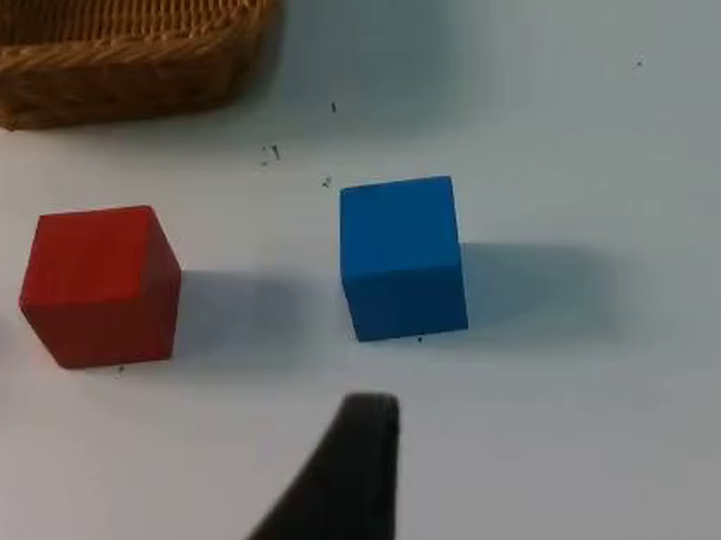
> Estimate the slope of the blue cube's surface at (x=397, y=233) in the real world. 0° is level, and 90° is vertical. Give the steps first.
Normal (right, down, forward): x=-0.14, y=-0.58, z=-0.80
Up: x=-0.14, y=-0.59, z=-0.80
Result: 1 degree
